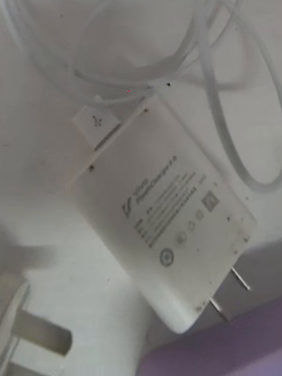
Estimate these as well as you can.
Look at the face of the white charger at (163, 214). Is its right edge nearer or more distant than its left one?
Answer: More distant
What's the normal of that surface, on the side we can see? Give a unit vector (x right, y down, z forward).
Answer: (0.31, 0.05, -0.95)
